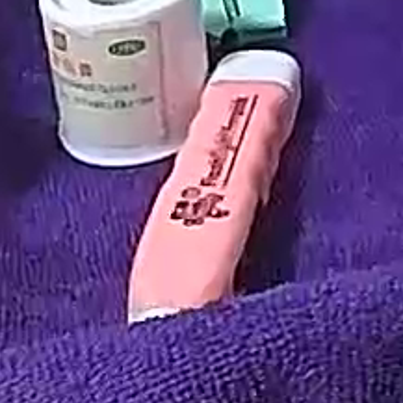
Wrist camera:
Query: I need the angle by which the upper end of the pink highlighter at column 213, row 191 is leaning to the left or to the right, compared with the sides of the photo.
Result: to the right by 21 deg
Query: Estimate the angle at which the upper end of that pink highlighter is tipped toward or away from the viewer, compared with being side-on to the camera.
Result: away from the viewer by 54 deg
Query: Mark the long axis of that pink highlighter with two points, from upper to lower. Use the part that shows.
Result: column 268, row 53 and column 162, row 330
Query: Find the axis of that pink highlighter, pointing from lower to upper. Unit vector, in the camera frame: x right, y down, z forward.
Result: x=0.22, y=-0.57, z=0.79
